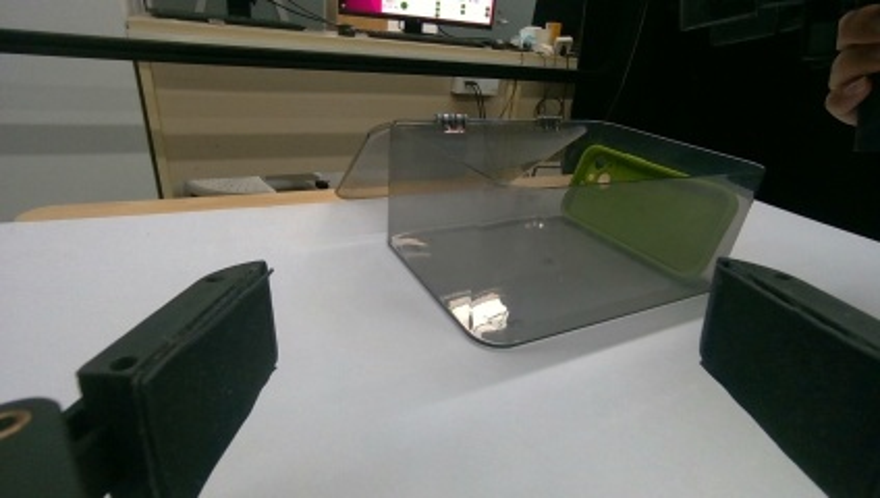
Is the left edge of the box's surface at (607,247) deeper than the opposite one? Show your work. Normal (right, down, forward): [0.44, 0.45, -0.77]
Result: no
